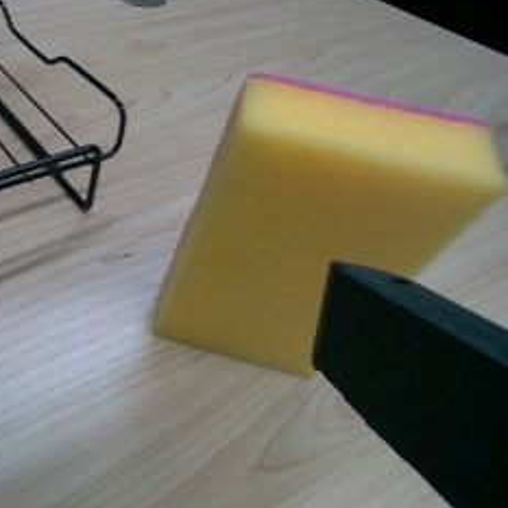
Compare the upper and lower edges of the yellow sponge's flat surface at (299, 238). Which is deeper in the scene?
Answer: The lower edge.
